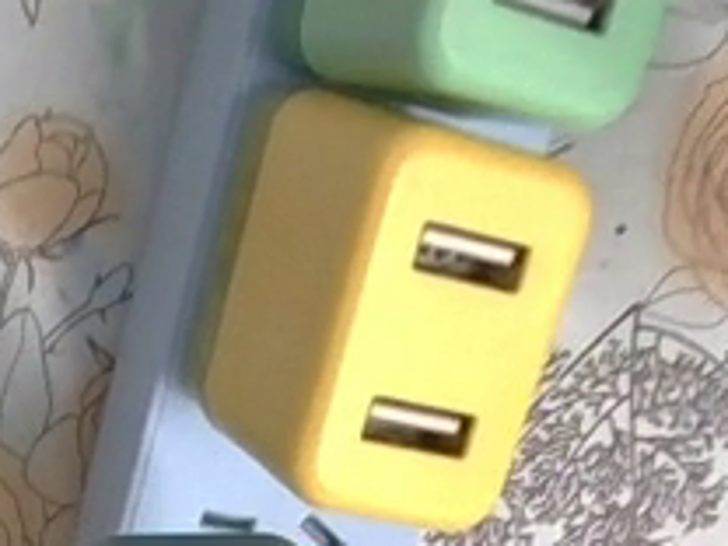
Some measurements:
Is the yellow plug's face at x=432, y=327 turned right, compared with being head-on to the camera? Yep.
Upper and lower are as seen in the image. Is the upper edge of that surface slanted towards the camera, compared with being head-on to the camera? Yep.
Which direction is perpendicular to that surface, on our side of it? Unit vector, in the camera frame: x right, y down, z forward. [0.34, 0.18, -0.92]
